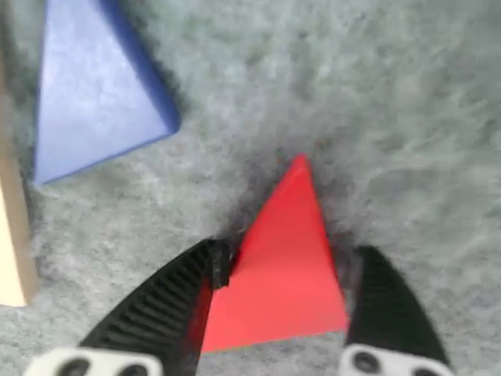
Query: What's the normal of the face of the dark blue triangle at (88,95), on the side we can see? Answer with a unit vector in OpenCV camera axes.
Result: x=-0.11, y=0.52, z=-0.85
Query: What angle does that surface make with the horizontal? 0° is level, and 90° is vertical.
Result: 2°.
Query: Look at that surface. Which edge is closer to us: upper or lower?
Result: Upper.
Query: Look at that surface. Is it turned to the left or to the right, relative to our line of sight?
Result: Left.
